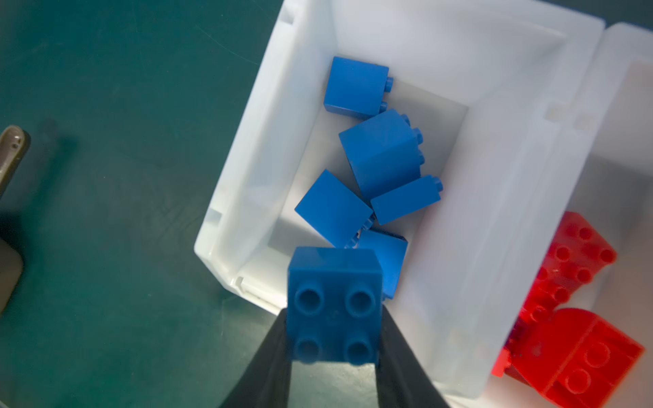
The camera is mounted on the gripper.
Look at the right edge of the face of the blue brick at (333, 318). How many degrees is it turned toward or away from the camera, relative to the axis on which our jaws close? 2 degrees toward the camera
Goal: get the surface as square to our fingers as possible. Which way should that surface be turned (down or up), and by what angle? Turn it 22 degrees down
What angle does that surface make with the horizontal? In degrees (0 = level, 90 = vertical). 6 degrees
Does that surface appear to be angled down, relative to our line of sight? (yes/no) Yes
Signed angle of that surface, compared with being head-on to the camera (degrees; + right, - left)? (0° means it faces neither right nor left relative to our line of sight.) -1
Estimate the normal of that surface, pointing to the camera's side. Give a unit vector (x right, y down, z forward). x=-0.03, y=0.15, z=-0.99
